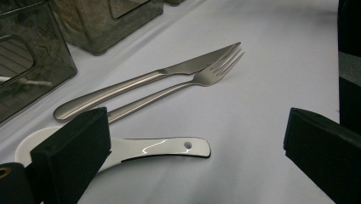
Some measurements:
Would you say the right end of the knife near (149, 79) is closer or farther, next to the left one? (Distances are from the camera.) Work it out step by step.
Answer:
Ends: right (236, 50); left (51, 111)
Axis, left to right (right, down, forward): [0.86, -0.35, 0.36]
Result: farther
